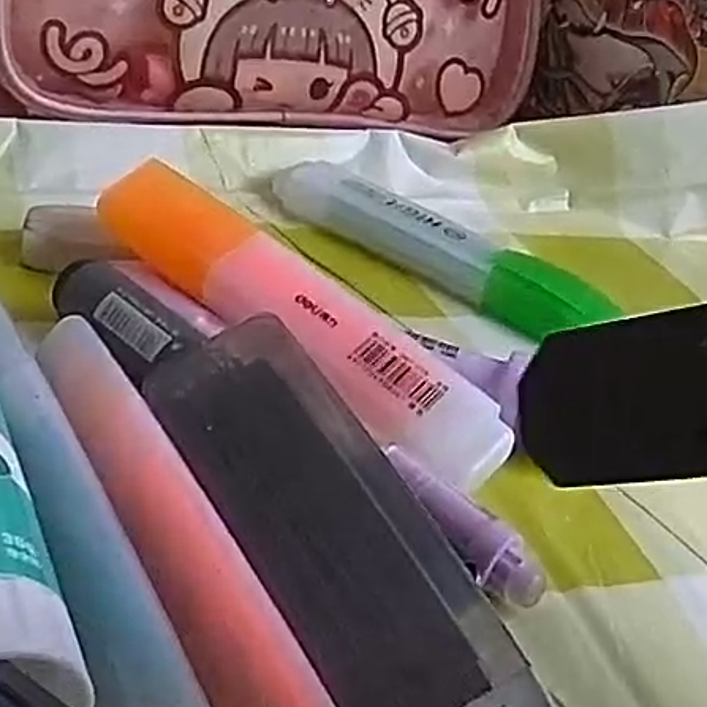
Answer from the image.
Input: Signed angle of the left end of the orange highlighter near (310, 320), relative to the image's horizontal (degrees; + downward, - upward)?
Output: -37
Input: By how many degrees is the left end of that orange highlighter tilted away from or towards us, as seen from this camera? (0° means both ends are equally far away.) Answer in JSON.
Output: {"direction": "away", "degrees": 26}
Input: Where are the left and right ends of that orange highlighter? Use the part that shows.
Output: (112, 177) and (499, 471)
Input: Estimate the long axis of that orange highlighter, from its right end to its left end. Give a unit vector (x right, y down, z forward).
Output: [-0.75, -0.54, 0.38]
